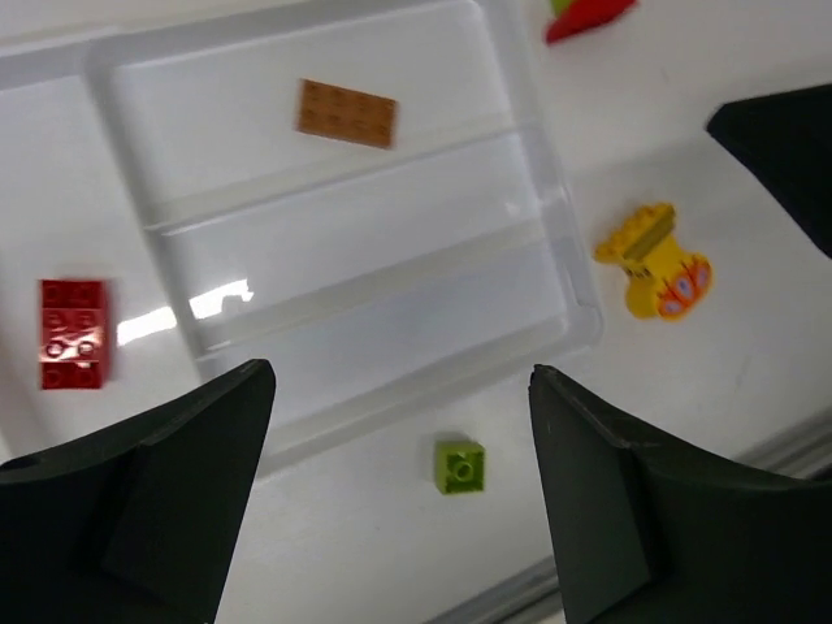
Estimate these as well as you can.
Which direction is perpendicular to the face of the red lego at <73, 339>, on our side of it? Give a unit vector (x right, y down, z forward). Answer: (0.34, 0.04, -0.94)
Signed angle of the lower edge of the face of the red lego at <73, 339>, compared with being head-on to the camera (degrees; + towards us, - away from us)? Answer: -5
